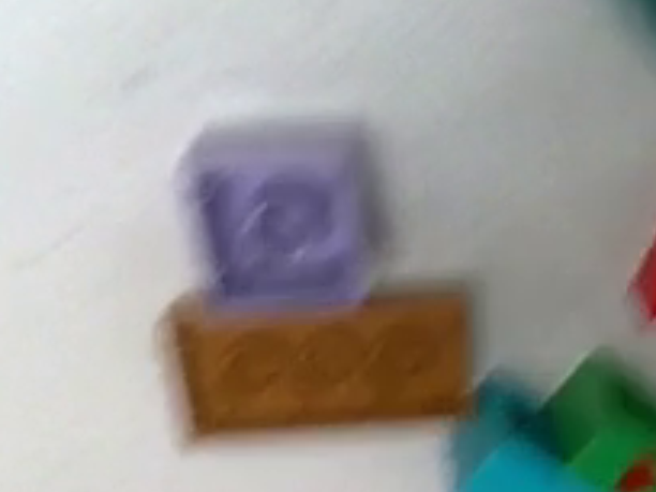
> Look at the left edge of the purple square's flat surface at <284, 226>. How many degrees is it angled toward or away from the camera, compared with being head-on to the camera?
4 degrees away
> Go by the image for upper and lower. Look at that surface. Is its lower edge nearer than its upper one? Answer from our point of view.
No
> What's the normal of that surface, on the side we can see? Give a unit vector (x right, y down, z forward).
x=-0.03, y=0.35, z=-0.94
